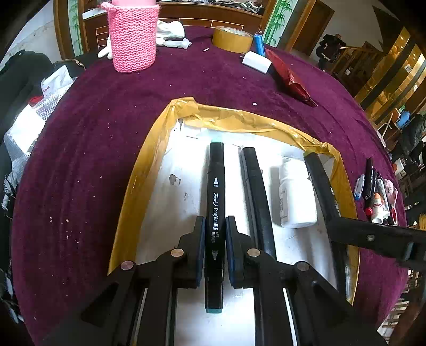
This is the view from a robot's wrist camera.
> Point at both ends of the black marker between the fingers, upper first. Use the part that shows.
[215, 142] and [214, 313]
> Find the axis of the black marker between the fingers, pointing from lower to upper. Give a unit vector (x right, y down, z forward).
[0.01, -0.89, 0.46]
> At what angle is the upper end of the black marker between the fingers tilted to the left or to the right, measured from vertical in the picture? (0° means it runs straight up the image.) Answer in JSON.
{"direction": "right", "degrees": 1}
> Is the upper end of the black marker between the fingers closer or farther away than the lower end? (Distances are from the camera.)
farther away
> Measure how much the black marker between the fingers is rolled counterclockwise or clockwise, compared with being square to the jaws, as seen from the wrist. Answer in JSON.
{"direction": "CW", "degrees": 1}
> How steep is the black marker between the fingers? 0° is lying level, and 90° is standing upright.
0 degrees
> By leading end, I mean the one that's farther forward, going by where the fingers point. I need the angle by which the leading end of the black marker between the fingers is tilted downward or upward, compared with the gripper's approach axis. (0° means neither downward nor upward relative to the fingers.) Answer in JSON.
{"direction": "up", "degrees": 50}
